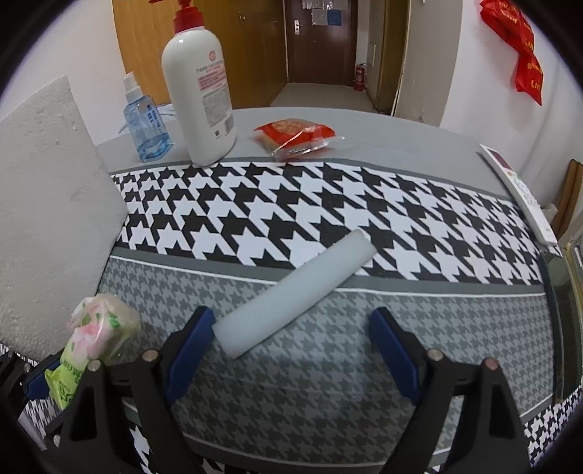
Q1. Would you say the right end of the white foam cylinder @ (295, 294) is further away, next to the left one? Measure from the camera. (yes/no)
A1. Yes.

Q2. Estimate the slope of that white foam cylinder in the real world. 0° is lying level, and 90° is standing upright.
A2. 0°.

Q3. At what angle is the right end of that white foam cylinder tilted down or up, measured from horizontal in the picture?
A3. Up by 37°.

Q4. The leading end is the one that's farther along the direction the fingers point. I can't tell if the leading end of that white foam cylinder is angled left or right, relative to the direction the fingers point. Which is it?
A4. Right.

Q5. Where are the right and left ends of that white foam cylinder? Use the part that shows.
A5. (367, 237) and (221, 346)

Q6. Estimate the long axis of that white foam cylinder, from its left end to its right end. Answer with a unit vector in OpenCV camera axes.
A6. (0.79, -0.51, 0.35)

